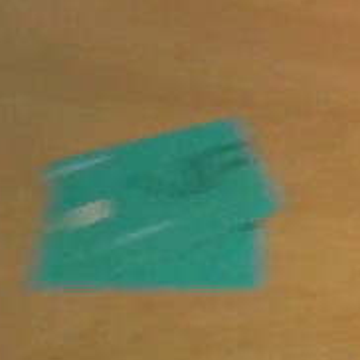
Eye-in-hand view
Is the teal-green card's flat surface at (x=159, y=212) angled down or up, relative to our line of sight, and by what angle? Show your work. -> Normal (right, down, forward): x=0.33, y=-0.50, z=-0.80
Result: 30 degrees up.
